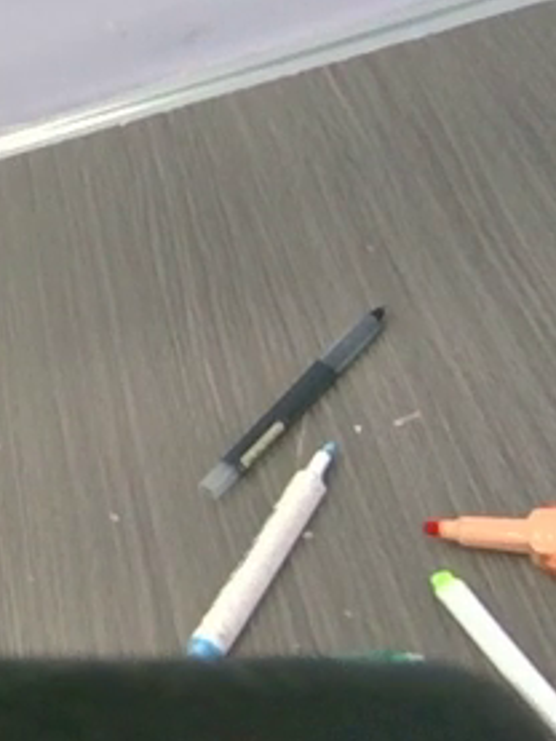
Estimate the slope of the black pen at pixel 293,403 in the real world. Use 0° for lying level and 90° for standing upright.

0 degrees

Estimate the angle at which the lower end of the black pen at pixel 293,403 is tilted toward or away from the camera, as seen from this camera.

toward by 28 degrees

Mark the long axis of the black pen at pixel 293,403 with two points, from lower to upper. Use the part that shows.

205,491 and 386,310

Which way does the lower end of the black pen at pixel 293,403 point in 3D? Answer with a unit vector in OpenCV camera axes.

(-0.58, 0.66, -0.48)

